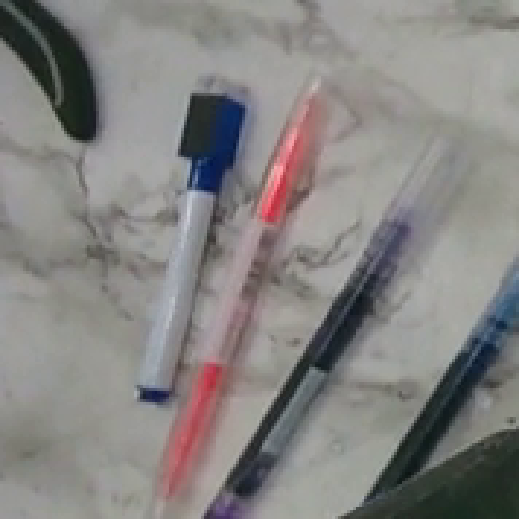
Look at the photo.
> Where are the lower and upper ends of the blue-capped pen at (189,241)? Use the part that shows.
(152,402) and (227,82)
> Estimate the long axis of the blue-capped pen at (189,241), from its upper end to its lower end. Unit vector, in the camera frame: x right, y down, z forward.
(-0.20, 0.98, -0.07)
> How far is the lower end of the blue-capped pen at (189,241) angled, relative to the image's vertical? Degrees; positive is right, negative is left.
-13
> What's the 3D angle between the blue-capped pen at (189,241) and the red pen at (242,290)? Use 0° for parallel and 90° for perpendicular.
9°
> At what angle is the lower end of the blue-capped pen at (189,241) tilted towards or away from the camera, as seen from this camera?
5° towards
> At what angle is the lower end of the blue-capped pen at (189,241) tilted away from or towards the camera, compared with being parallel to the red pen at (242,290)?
7° towards
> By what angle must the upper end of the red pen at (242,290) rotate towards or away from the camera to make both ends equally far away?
turn it 4° away from the camera
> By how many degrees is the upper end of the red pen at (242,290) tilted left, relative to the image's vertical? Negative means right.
-21
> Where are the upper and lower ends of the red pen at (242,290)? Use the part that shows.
(321,81) and (159,512)
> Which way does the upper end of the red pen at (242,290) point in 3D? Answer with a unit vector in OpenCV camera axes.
(0.32, -0.95, -0.03)
